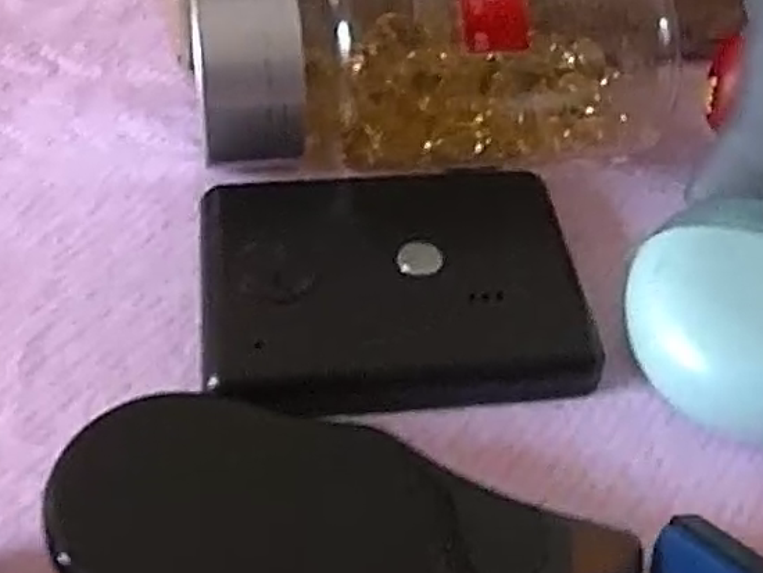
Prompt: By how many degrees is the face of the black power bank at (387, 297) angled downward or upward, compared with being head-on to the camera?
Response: 42° up

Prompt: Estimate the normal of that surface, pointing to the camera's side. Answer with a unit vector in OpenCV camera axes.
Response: [0.06, -0.67, -0.74]

